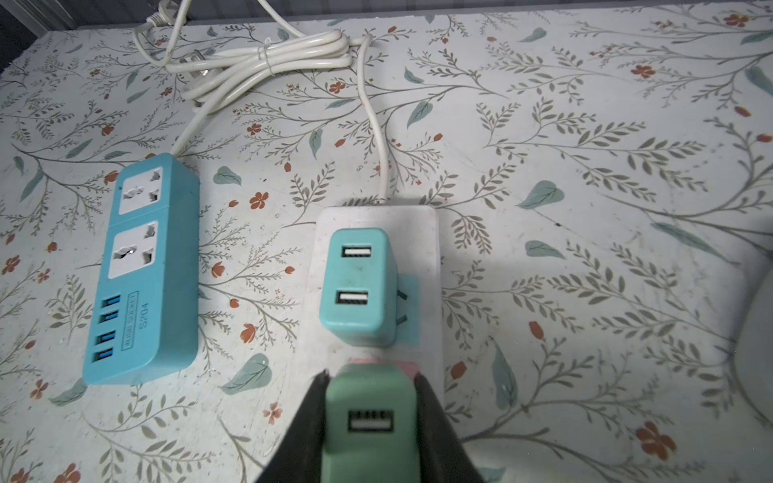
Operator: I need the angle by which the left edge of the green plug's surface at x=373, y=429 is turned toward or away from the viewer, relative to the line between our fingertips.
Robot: Away by 3 degrees.
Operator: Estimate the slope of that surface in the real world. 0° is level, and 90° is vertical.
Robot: 18 degrees.
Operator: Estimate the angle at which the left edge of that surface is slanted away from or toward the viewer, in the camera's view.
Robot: Away by 3 degrees.
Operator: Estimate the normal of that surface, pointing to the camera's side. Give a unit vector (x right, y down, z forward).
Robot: (0.01, -0.13, -0.99)
